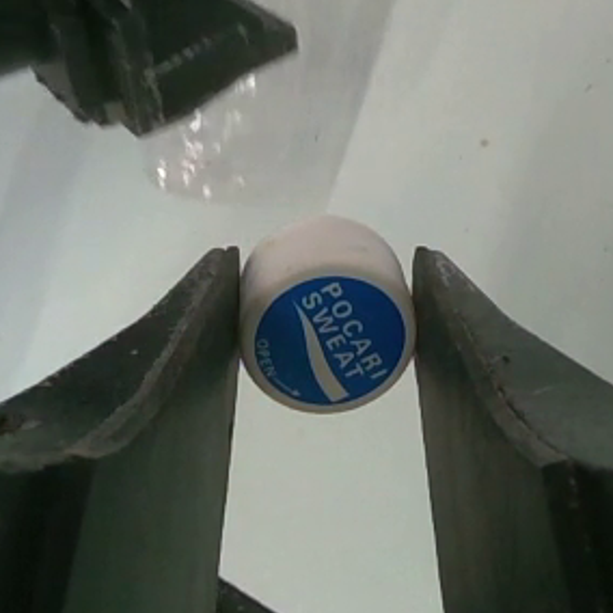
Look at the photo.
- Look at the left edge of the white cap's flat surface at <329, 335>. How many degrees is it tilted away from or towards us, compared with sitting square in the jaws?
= 4 degrees towards
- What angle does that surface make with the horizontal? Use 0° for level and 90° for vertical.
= 51 degrees
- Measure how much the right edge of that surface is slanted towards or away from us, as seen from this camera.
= 3 degrees away
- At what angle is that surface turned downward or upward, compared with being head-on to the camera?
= 25 degrees down
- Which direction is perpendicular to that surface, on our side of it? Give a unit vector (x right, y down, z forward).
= [0.03, 0.40, -0.92]
